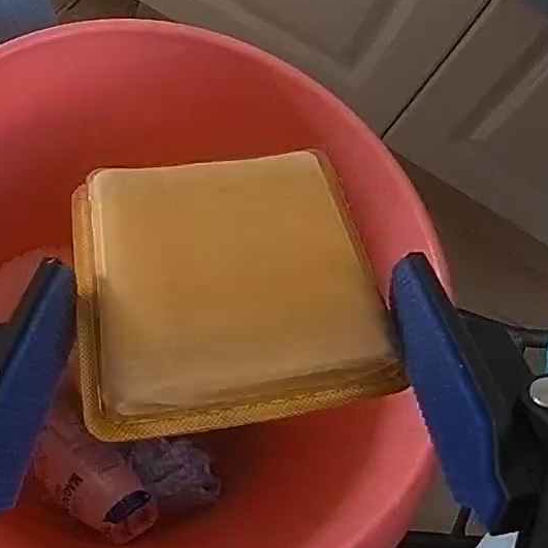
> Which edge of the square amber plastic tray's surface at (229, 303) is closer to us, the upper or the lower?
lower
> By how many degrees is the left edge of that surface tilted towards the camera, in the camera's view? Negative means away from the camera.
1
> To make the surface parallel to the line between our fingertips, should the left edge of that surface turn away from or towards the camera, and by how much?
0°
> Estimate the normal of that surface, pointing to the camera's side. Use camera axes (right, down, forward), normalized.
[0.07, -0.43, -0.90]
